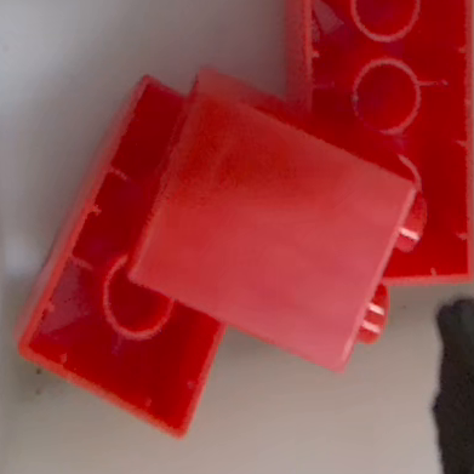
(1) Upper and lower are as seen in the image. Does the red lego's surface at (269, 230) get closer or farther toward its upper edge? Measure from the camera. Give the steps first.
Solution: Normal (right, down, forward): (0.00, 0.29, -0.96)
Result: Closer
